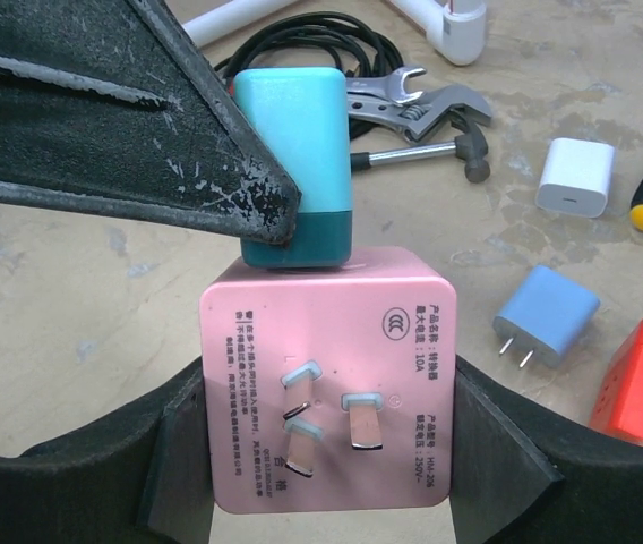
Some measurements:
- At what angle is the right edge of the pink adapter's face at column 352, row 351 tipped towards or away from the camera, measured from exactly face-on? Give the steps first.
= Normal (right, down, forward): [0.00, 0.06, -1.00]
Result: 4 degrees away.
